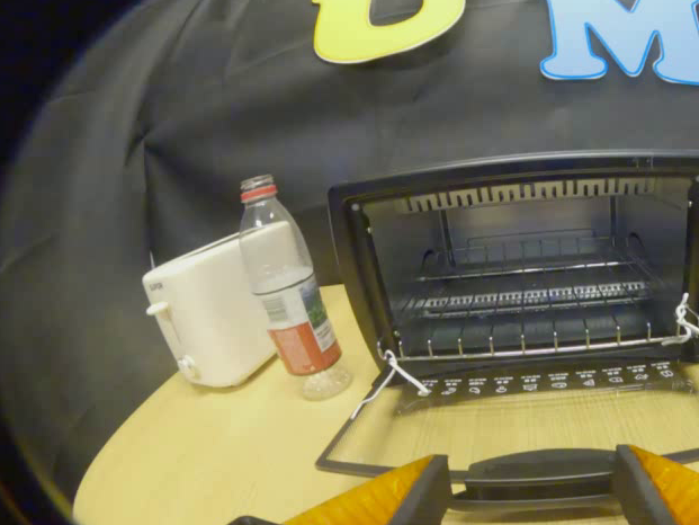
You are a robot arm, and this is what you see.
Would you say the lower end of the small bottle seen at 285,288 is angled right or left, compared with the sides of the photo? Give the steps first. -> Ends: lower 330,396; upper 260,176
Result: right
